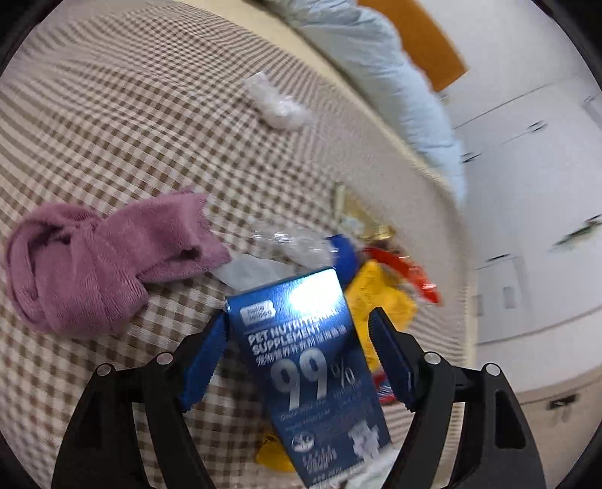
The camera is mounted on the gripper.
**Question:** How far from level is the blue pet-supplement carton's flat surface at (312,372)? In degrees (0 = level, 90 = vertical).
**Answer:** 22°

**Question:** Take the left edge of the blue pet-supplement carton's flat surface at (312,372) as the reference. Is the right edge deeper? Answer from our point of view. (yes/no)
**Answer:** yes

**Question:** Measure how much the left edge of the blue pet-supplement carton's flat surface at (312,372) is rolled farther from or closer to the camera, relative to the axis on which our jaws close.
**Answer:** closer by 15°

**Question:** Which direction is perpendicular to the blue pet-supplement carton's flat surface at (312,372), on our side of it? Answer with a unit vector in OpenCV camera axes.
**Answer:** x=0.29, y=-0.31, z=-0.91

